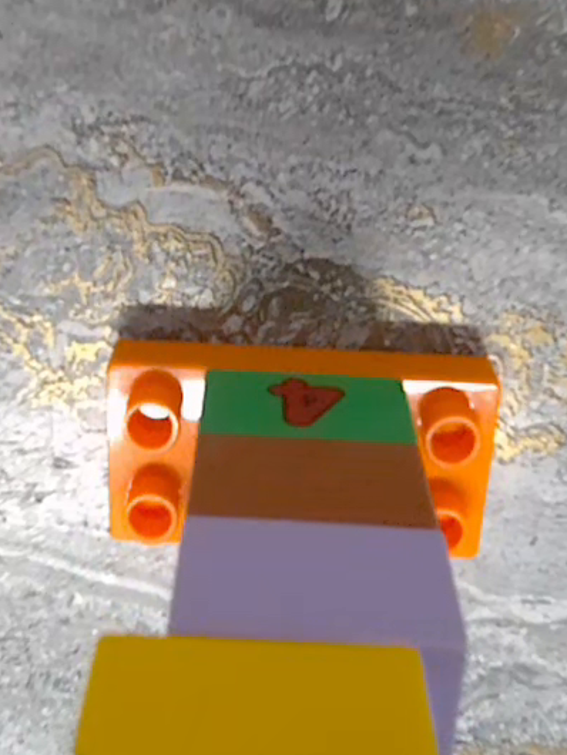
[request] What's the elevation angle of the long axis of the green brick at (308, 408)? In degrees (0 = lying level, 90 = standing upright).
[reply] 1°
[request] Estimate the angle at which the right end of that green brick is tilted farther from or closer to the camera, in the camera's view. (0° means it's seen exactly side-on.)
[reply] 2° farther
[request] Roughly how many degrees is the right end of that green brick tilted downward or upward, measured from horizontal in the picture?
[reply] 4° down
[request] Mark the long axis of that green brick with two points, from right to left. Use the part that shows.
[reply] (416, 416) and (201, 400)
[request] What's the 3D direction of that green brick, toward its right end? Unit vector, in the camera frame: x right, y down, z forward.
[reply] [1.00, 0.07, 0.01]
